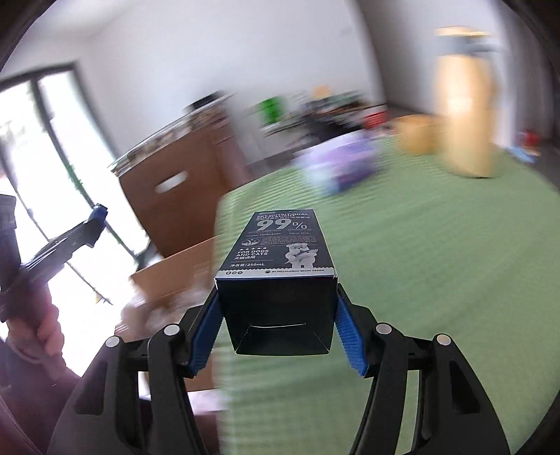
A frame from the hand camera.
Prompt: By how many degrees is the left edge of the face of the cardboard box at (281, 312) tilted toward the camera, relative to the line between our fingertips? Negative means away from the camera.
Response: -3

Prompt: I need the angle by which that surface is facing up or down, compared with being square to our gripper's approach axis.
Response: down by 1 degree

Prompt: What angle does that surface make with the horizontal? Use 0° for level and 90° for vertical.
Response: 64 degrees

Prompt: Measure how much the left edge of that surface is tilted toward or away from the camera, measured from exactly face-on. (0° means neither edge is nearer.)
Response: away by 3 degrees

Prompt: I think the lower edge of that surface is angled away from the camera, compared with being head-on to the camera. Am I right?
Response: yes

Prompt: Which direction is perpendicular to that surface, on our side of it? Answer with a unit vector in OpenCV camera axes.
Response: x=-0.05, y=0.25, z=-0.97

